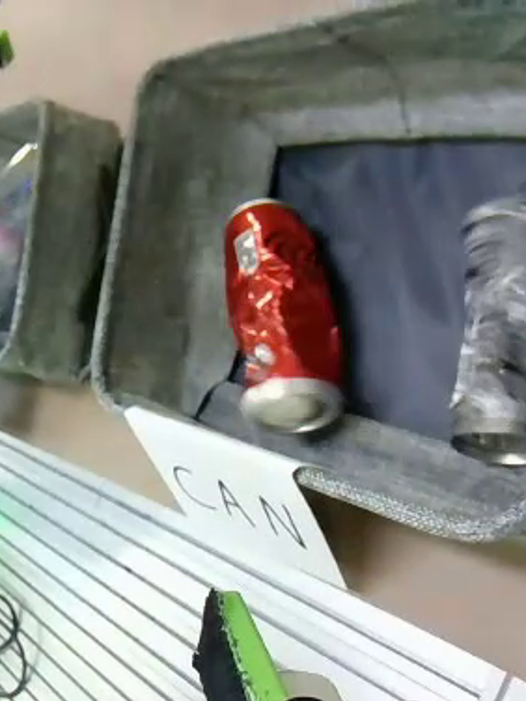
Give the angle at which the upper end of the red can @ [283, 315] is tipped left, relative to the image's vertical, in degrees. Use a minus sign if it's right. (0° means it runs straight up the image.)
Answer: 8
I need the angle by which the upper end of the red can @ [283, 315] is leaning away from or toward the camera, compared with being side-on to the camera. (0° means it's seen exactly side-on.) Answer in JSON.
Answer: {"direction": "away", "degrees": 27}
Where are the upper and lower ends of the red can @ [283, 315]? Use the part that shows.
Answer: [264, 199] and [296, 432]
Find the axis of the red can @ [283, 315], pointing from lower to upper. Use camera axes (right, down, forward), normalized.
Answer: x=-0.09, y=-0.91, z=0.40
